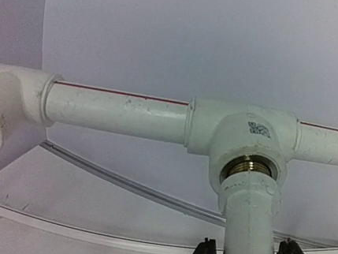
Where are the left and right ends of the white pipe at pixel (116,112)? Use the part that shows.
(47,98) and (186,124)

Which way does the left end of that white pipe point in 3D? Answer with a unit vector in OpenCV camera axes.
(-0.98, -0.17, 0.12)

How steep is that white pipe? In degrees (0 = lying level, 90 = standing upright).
1 degree

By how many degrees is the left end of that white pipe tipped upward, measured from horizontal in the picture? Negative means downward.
10

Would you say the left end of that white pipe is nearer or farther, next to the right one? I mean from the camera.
farther

